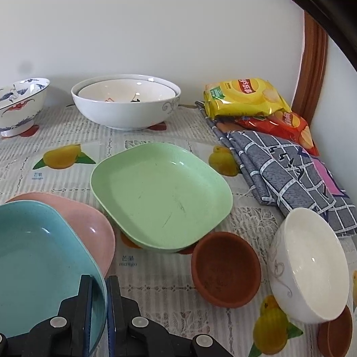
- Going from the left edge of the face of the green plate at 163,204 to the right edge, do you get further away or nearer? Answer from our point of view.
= further away
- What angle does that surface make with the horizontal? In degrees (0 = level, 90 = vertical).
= 1°
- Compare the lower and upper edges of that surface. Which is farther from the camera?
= upper
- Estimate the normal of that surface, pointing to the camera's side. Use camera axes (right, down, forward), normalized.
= [0.20, -0.73, -0.66]
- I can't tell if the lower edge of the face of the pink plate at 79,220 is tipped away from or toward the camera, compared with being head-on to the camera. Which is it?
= toward
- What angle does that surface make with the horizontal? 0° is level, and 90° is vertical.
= 10°
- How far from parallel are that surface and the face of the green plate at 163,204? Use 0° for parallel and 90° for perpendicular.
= 9°
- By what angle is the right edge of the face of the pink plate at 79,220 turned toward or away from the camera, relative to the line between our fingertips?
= toward by 10°
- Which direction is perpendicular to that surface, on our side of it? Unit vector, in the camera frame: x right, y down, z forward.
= [0.16, -0.62, -0.77]
